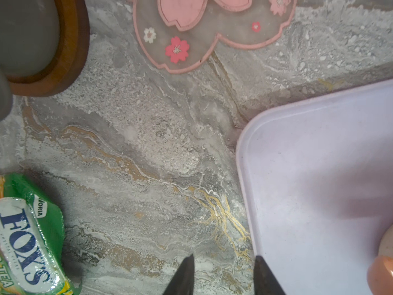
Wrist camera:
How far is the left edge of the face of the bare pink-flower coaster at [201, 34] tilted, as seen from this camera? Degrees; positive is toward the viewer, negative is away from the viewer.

-10

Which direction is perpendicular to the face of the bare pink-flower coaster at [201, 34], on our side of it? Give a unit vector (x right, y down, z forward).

x=-0.20, y=0.20, z=-0.96

